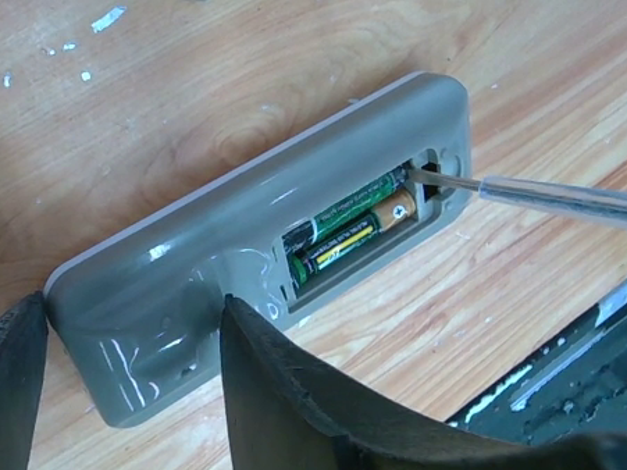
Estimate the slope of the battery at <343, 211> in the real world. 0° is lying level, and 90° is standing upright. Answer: 1°
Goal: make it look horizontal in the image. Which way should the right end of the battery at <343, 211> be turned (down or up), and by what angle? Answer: turn it down by 32°
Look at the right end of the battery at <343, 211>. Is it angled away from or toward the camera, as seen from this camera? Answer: away
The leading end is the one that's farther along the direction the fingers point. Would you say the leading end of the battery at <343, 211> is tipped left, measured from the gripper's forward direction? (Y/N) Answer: N
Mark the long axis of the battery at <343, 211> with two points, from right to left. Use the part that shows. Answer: <406, 172> and <283, 248>
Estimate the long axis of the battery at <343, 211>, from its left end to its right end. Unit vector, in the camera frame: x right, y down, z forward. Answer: (0.74, -0.48, 0.47)
